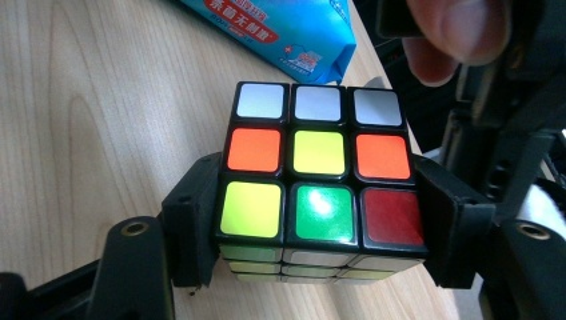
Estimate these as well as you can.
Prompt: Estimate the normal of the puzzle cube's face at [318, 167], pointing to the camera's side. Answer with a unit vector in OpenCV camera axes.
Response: [0.01, -0.48, -0.88]

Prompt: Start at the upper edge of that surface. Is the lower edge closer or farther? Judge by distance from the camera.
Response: closer

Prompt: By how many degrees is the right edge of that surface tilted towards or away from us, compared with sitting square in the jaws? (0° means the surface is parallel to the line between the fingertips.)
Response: 0 degrees

